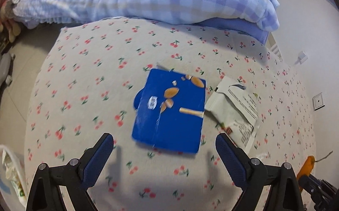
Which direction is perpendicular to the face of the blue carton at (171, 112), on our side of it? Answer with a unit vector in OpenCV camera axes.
(0.17, -0.32, -0.93)
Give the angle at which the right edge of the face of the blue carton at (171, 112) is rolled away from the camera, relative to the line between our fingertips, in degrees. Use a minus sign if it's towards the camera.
7
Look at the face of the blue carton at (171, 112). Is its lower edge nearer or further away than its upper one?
nearer
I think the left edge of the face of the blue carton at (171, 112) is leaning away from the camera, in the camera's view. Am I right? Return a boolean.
false
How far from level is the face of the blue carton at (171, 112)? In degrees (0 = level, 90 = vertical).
1 deg
